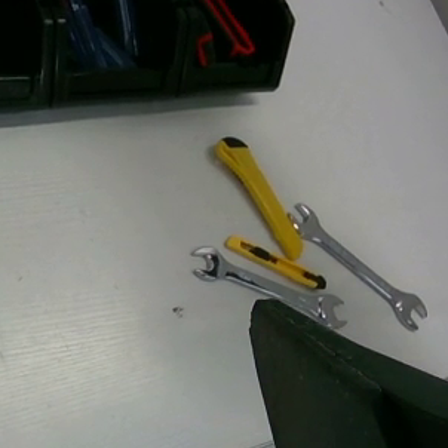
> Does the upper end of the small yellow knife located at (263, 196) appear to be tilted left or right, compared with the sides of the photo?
Left.
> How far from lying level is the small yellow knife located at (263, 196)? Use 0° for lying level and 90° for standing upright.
4°.
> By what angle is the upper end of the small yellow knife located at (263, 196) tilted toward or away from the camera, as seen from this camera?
Toward by 3°.
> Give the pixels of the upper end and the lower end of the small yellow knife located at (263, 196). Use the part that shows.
(226, 137) and (300, 256)
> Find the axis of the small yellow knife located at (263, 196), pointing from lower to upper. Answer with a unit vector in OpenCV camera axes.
x=-0.52, y=-0.85, z=-0.05
